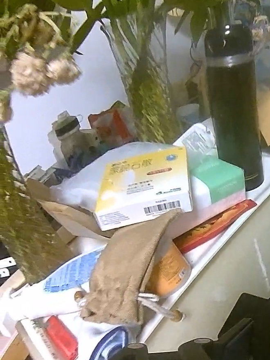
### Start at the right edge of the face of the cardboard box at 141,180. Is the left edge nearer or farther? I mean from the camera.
farther

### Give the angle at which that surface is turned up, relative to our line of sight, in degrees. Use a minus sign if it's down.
56

